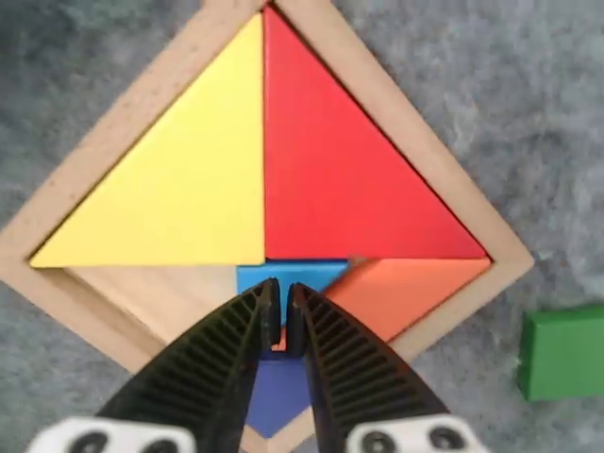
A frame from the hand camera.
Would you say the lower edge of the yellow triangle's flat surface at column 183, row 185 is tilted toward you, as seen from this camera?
no
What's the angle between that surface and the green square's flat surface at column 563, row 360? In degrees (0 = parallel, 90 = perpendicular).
1°
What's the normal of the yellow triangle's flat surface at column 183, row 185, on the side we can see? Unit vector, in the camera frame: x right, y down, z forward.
(0.06, 0.36, -0.93)
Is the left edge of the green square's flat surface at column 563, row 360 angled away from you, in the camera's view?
no
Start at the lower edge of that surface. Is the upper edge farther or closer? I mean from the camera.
closer
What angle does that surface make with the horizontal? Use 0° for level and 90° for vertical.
1°
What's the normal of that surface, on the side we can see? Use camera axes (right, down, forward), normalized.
(0.07, 0.35, -0.93)
